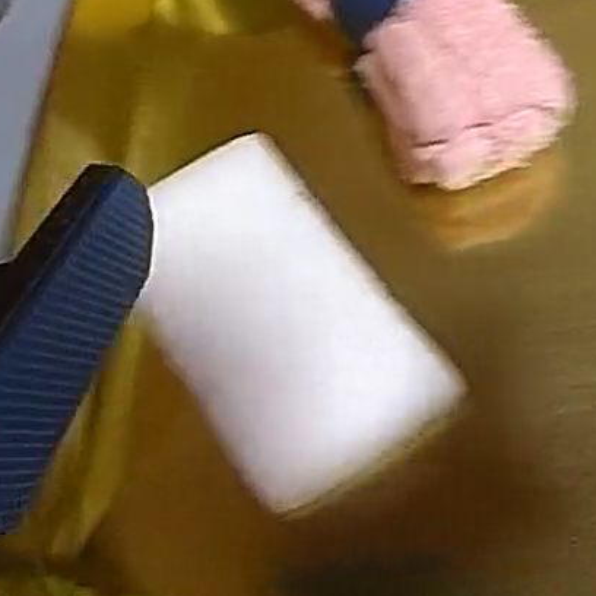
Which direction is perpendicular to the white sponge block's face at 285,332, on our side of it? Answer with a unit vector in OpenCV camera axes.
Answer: [-0.18, -0.36, -0.92]
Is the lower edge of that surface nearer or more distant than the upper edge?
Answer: Nearer.
